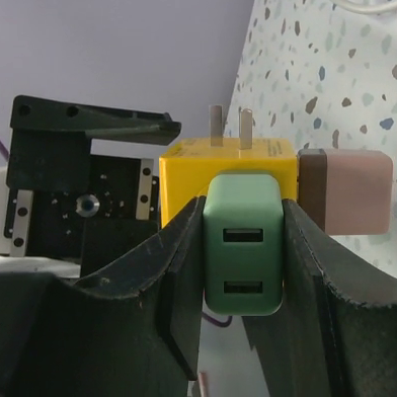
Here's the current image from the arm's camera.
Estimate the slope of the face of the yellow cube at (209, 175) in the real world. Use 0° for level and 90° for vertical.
69 degrees

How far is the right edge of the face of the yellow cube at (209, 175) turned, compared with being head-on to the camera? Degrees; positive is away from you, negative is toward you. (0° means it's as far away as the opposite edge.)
-8

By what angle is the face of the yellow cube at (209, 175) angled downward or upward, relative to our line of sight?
down by 13 degrees

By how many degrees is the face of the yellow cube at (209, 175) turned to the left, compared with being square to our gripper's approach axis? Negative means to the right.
3

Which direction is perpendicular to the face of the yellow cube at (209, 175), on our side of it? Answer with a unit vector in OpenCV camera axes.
[-0.16, 0.28, -0.95]

